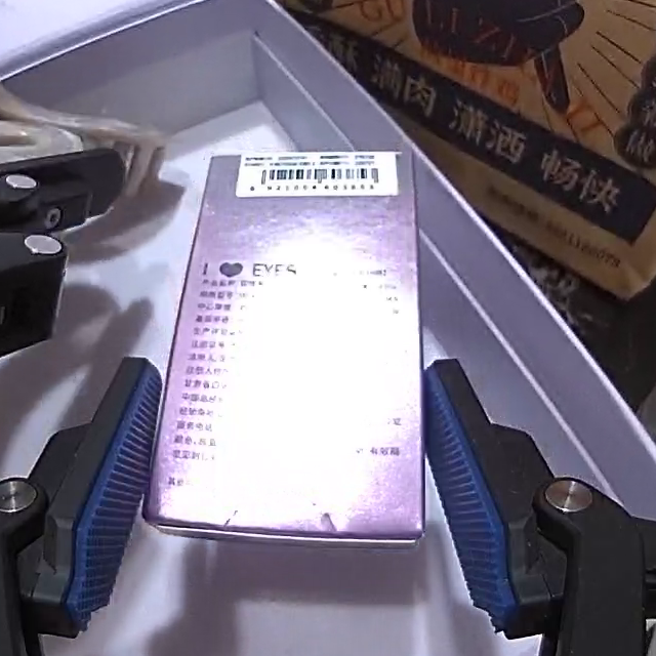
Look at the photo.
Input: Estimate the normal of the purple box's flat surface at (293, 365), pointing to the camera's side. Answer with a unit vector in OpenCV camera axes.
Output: (-0.02, -0.45, -0.89)
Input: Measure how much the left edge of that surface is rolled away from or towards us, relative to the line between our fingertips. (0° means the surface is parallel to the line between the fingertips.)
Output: away from us by 4°
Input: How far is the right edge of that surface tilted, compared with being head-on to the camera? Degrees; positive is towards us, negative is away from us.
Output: 4
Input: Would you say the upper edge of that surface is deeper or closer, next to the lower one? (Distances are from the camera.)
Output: deeper
